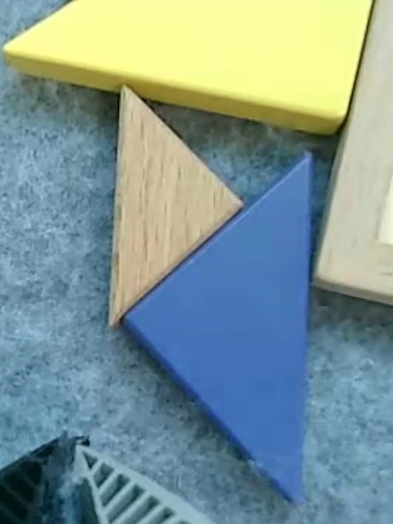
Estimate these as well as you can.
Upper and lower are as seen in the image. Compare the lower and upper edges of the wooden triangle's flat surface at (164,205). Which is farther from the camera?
the upper edge

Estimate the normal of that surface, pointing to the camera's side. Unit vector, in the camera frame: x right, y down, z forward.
[0.03, -0.22, -0.97]

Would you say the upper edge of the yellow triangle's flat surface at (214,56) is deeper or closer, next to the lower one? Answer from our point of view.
deeper

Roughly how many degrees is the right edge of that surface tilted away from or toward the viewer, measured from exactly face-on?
3 degrees away from the viewer

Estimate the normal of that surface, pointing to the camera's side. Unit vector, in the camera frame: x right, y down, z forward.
[0.04, -0.21, -0.98]

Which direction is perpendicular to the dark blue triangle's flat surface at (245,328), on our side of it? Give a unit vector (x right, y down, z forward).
[0.06, -0.23, -0.97]

